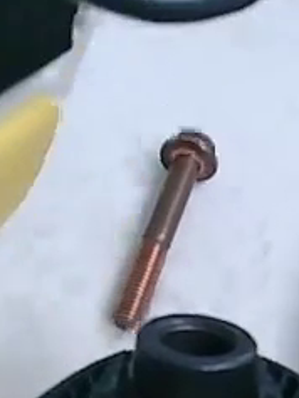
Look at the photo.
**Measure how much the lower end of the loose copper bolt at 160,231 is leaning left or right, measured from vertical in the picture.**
left by 21 degrees

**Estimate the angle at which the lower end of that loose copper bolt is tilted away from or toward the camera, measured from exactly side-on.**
toward the camera by 40 degrees

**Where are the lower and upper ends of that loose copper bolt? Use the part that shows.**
122,330 and 198,132

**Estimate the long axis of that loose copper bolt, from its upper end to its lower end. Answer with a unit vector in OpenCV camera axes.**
(-0.29, 0.70, -0.66)

